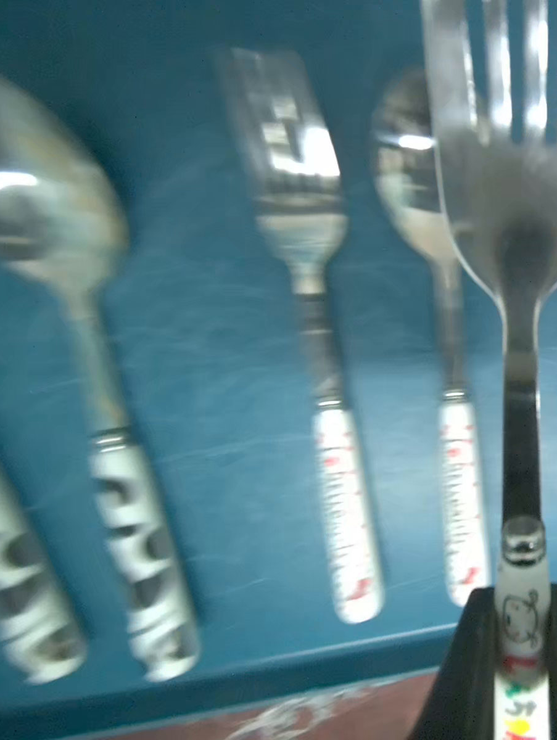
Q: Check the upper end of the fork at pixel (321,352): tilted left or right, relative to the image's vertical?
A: left
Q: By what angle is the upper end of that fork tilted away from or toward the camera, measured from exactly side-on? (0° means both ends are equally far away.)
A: 7 degrees toward the camera
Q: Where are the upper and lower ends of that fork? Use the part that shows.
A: (274,50) and (363,621)
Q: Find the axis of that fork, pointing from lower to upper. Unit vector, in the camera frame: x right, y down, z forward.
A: x=-0.16, y=-0.98, z=-0.12
